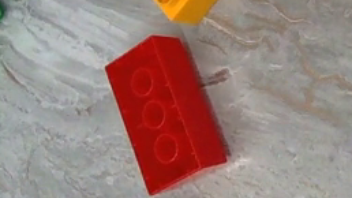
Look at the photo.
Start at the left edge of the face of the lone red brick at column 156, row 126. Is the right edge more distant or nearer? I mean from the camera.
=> nearer
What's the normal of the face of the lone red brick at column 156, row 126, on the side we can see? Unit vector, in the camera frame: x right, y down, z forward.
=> [-0.63, 0.01, -0.78]
